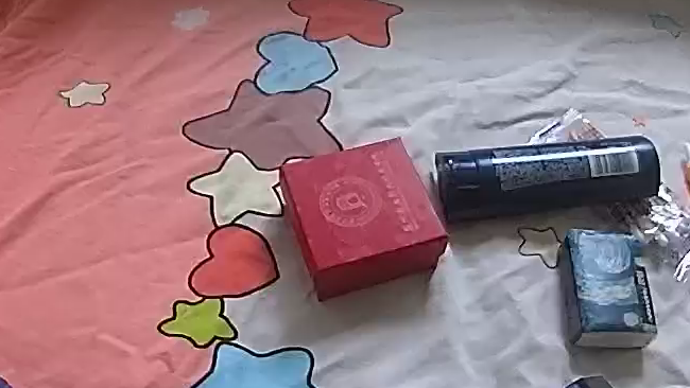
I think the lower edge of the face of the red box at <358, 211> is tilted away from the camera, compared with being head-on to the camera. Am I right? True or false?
False.

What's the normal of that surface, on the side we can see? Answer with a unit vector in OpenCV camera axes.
x=0.03, y=-0.59, z=-0.81

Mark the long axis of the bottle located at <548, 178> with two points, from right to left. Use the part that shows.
<660, 167> and <436, 189>

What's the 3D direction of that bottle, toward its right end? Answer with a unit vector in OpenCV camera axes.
x=1.00, y=-0.09, z=0.00

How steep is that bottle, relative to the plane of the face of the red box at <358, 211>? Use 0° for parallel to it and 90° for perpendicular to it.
5 deg.

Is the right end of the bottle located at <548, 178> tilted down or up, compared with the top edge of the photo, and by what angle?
5 deg up.

